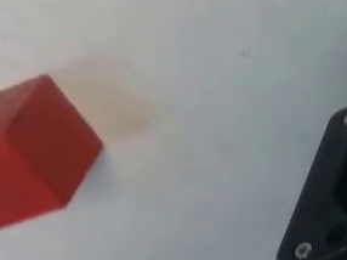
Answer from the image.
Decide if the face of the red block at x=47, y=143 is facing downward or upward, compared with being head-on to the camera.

Up.

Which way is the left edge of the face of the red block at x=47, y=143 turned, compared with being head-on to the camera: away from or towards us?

Towards.

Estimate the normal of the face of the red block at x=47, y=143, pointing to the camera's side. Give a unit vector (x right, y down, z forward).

[0.81, -0.29, -0.51]

